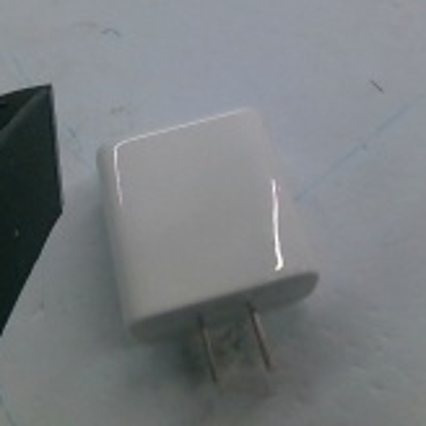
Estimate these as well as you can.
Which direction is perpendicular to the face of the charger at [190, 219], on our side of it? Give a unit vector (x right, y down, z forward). (-0.08, -0.34, -0.94)
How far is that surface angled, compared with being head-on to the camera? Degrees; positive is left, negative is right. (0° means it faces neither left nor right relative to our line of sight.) 7
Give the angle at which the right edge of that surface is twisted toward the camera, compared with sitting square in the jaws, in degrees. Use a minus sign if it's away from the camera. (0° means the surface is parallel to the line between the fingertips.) 5
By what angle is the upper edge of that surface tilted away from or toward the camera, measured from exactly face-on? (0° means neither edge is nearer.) 20° away from the camera
